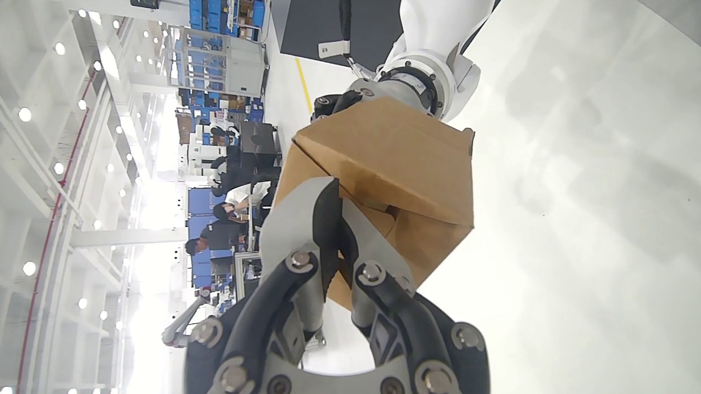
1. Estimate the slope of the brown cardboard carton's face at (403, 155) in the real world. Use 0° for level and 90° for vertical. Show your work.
Normal (right, down, forward): x=0.27, y=-0.67, z=-0.69
Up: x=-0.89, y=0.02, z=-0.45
Result: 87 deg
